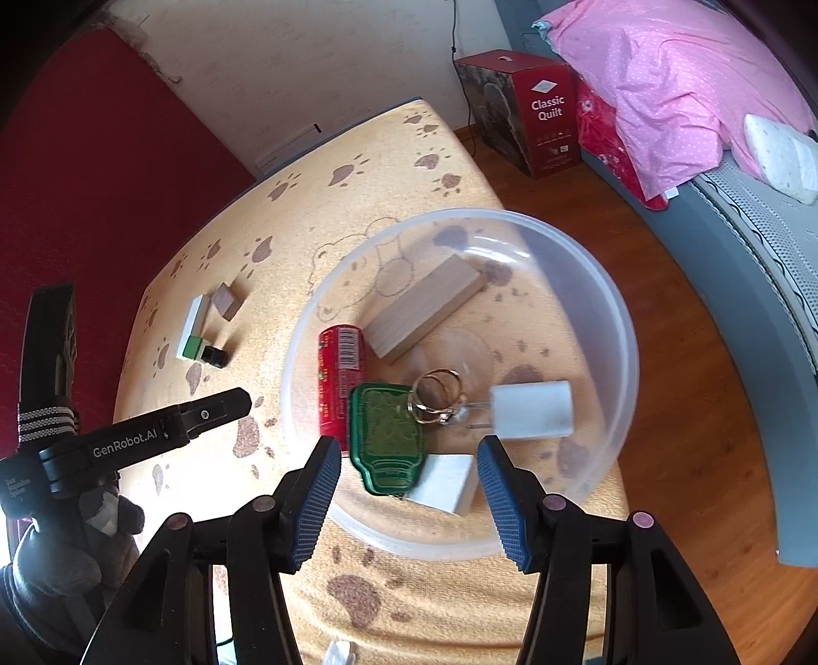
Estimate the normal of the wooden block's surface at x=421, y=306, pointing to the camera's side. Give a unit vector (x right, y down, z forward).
x=-0.35, y=-0.41, z=-0.84
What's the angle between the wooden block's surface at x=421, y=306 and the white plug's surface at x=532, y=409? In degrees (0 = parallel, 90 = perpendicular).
4 degrees.
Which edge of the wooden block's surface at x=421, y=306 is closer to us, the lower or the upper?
Lower.
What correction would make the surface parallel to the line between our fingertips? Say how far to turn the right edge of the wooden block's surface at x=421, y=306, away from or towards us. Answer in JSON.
{"turn": "away", "degrees": 21}
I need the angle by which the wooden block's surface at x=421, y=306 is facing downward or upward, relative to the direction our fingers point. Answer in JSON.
{"direction": "up", "degrees": 36}
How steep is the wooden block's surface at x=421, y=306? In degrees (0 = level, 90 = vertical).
2 degrees.
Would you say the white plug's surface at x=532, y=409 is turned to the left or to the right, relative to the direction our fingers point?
Left.
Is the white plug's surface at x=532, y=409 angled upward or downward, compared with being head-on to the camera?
Up.
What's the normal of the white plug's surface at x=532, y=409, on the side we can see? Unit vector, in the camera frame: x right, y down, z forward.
x=-0.31, y=-0.37, z=-0.87
